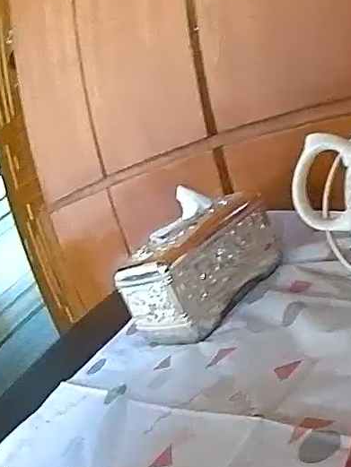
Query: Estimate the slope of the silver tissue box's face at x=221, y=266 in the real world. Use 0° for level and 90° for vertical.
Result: 90 deg.
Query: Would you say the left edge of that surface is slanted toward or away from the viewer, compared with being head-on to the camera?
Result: Toward.
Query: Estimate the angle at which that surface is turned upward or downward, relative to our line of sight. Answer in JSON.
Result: {"direction": "up", "degrees": 4}
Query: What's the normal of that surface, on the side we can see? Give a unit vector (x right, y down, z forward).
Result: (0.56, -0.10, -0.82)
